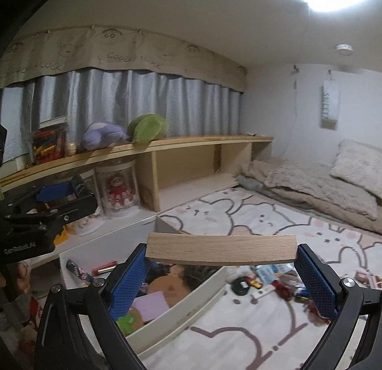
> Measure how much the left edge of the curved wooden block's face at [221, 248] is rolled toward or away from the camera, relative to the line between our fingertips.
toward the camera by 3°
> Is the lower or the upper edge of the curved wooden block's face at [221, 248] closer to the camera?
the lower edge
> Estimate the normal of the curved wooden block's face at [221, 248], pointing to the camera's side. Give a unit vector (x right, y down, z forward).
[-0.11, -0.57, -0.81]
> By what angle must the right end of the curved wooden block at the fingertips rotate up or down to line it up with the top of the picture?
0°
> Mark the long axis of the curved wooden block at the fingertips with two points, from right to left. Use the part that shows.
[297, 247] and [146, 248]
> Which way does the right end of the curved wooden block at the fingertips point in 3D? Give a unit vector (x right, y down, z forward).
[0.99, 0.00, -0.14]
